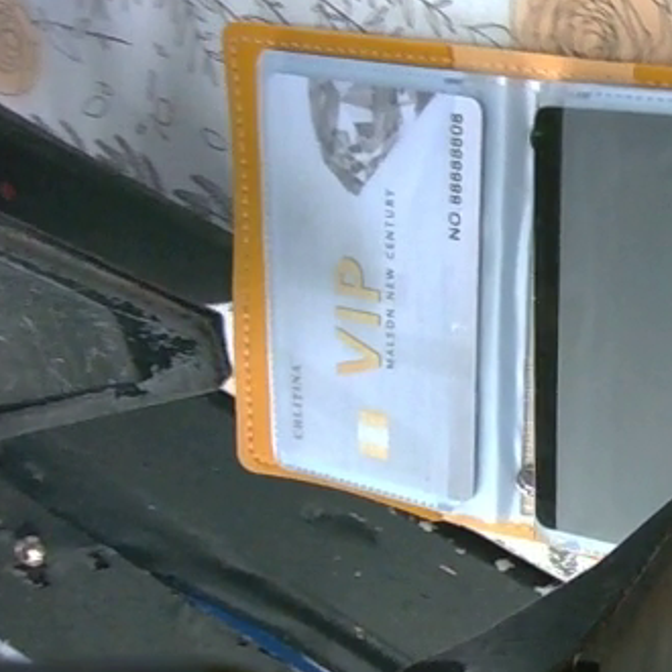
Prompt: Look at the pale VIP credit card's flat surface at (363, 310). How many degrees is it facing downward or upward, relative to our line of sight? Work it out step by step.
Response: Normal (right, down, forward): x=-0.66, y=0.15, z=-0.73
Result: Downward by 10°

